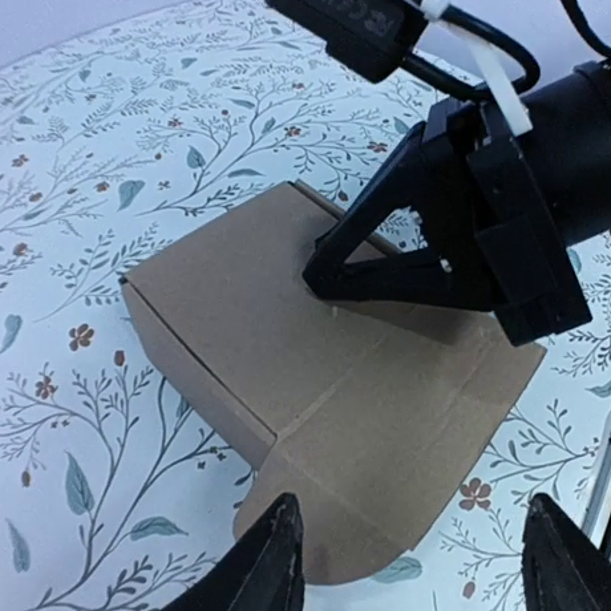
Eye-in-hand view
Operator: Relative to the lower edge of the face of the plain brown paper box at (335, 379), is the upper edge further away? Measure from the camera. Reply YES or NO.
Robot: YES
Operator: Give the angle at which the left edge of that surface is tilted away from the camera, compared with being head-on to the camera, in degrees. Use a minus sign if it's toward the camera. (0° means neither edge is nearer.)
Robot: -4
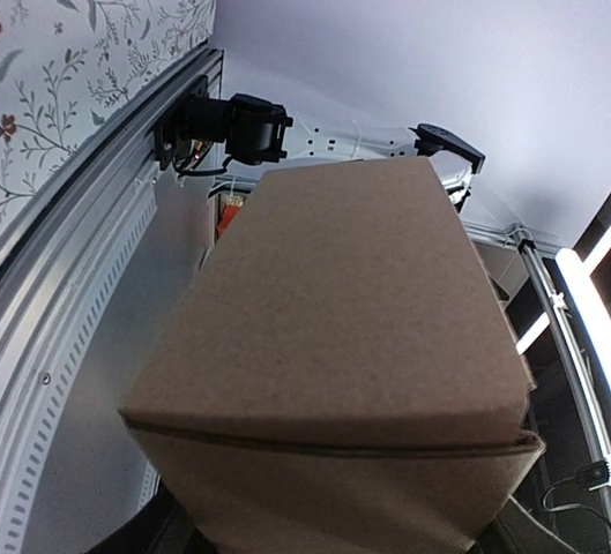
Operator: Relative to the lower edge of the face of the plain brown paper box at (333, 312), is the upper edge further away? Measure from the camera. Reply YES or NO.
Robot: YES
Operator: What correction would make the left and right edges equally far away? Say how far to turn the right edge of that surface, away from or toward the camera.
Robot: Turn it 8° away from the camera
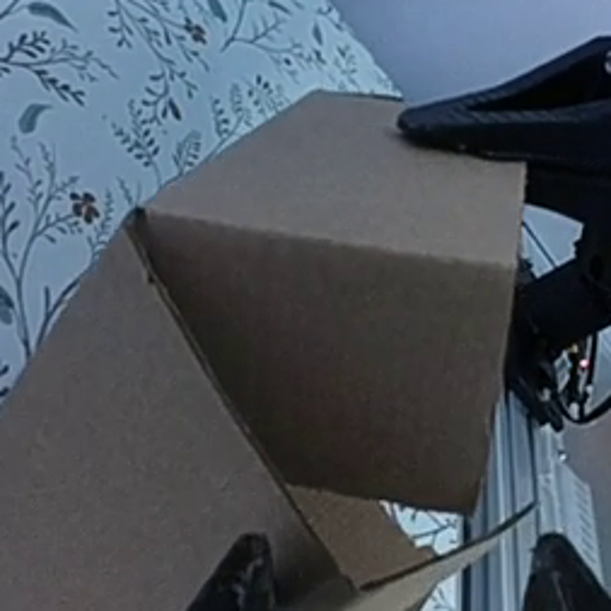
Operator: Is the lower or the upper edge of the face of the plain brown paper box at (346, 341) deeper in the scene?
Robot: The lower edge
